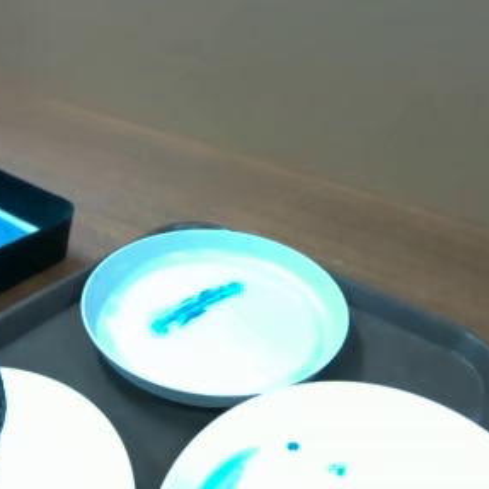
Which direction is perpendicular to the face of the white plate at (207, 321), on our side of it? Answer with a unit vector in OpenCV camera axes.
x=0.09, y=-0.83, z=-0.56
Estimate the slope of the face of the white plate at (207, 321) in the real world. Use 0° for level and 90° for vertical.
4°.
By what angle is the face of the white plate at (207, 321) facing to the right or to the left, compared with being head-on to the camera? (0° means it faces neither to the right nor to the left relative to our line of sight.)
4° to the right.
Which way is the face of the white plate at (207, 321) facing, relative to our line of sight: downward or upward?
Upward.
